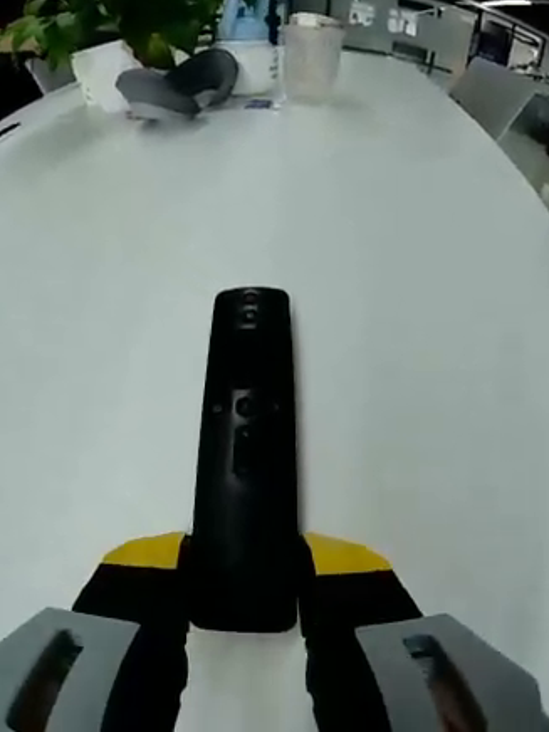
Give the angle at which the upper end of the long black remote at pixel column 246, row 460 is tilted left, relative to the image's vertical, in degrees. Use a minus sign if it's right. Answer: -1
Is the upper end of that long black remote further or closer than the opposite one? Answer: further
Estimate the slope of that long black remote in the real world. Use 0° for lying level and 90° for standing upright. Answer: 2°
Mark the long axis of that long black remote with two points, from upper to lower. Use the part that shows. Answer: column 248, row 287 and column 244, row 631
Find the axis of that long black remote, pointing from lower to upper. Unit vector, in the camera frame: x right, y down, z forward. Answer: x=-0.03, y=-0.86, z=0.50
